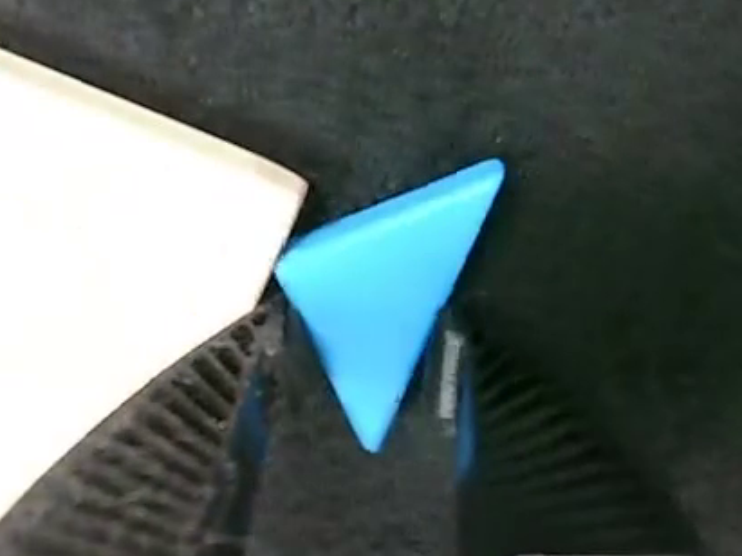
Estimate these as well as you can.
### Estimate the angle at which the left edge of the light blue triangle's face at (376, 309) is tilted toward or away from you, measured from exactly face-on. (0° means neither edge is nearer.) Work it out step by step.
Normal (right, down, forward): [-0.01, 0.44, -0.90]
Result: 0 deg.

